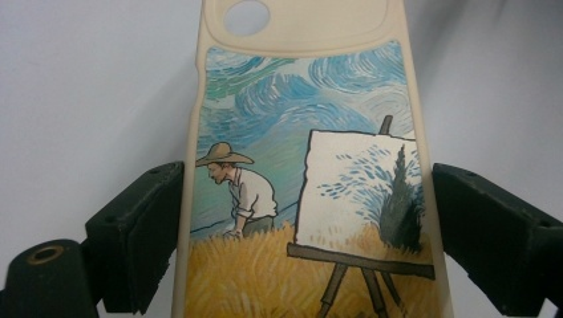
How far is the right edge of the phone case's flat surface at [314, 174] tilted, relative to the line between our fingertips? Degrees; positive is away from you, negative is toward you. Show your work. Normal (right, down, forward): x=0.01, y=-0.32, z=-0.95
Line between the fingertips: x=1.00, y=0.00, z=0.00
Result: 1
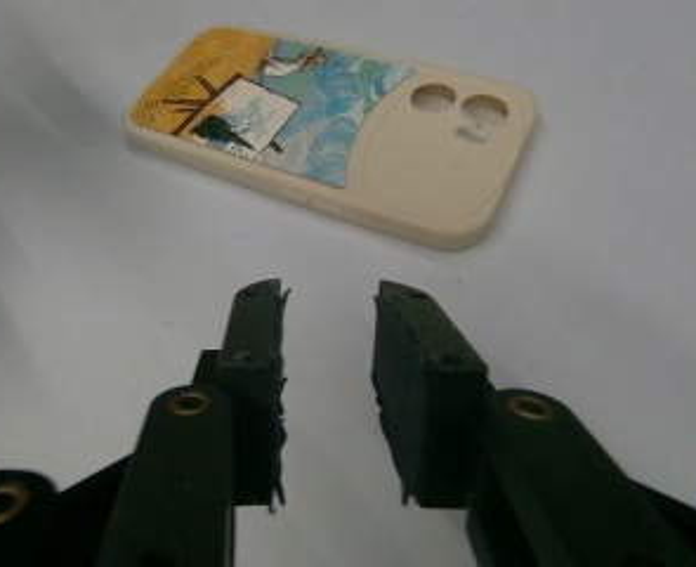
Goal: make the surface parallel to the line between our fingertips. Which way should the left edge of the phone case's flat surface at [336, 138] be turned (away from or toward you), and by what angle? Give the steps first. Normal (right, down, forward): x=-0.05, y=-0.46, z=-0.89
Line between the fingertips: x=0.99, y=0.01, z=0.14
Result: turn it 10 degrees toward me
